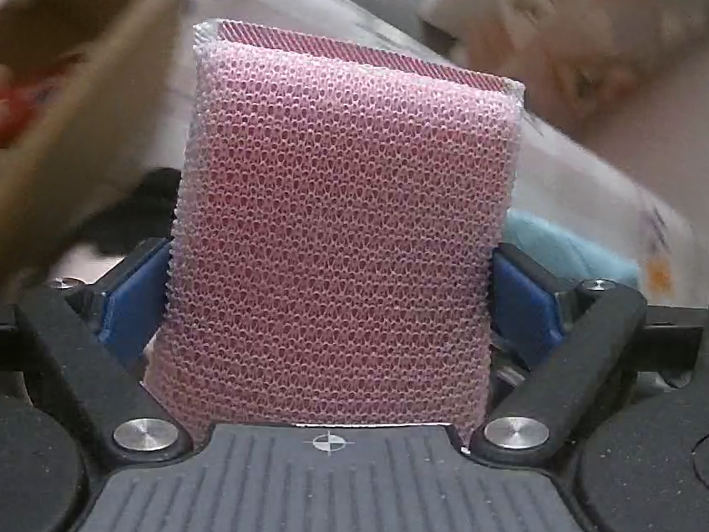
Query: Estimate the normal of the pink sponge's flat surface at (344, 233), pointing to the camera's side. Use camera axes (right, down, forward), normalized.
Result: x=0.18, y=0.03, z=-0.98
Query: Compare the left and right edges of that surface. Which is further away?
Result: Right.
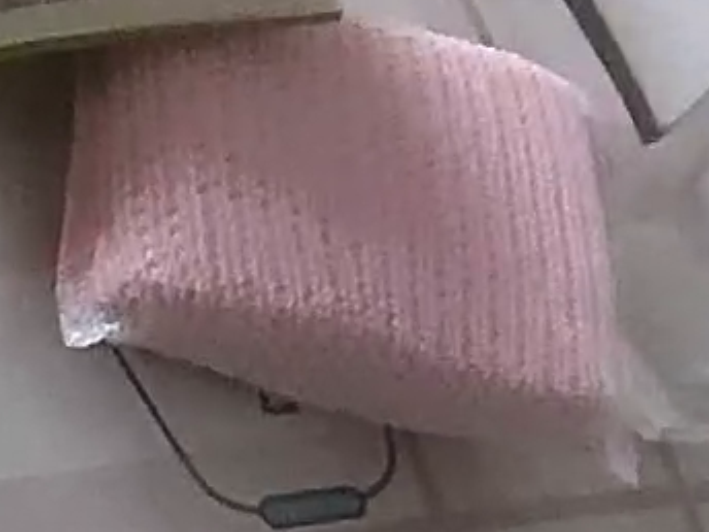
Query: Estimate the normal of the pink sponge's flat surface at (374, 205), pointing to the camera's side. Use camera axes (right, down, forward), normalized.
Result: x=0.46, y=-0.43, z=-0.78
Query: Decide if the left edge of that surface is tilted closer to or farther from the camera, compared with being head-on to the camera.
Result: Closer.
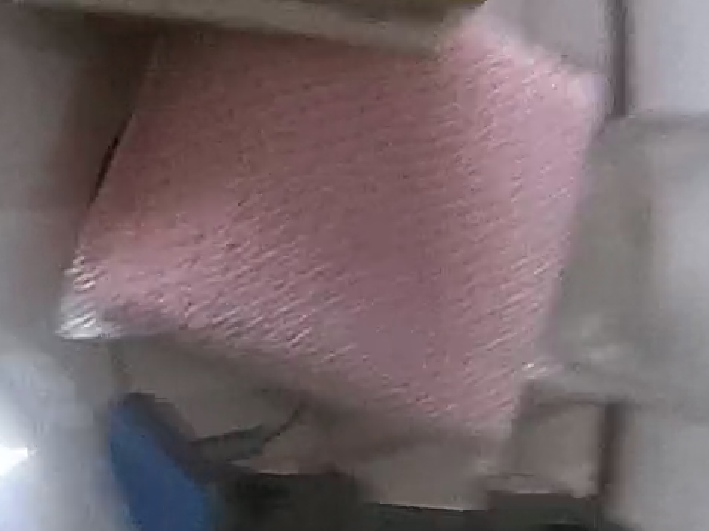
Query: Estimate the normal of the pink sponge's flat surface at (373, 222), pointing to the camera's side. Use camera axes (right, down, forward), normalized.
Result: x=0.60, y=0.12, z=-0.79
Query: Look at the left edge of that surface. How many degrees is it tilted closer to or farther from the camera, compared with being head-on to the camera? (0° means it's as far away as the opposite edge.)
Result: Closer by 38°.
